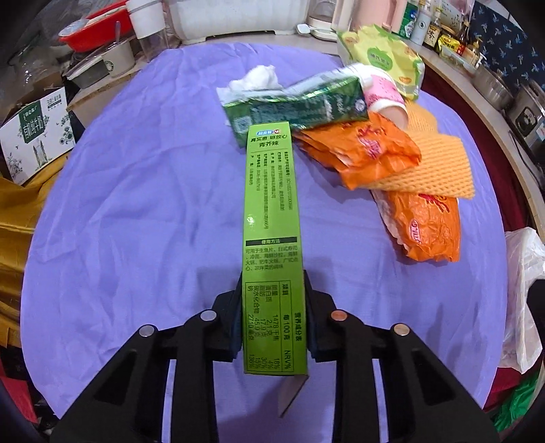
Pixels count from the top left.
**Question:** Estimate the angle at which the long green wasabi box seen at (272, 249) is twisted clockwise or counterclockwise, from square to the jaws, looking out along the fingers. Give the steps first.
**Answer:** Ends: upper (269, 122); lower (276, 375)
Axis, lower to upper (right, down, forward): x=-0.03, y=-0.92, z=0.40
Fingers: x=-0.01, y=-0.26, z=0.96
Result: 2 degrees CCW

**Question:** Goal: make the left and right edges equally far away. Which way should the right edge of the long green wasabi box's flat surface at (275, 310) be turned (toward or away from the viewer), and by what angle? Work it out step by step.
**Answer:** Normal (right, down, forward): x=-0.15, y=-0.38, z=-0.91
Result: turn it 8 degrees away from the viewer

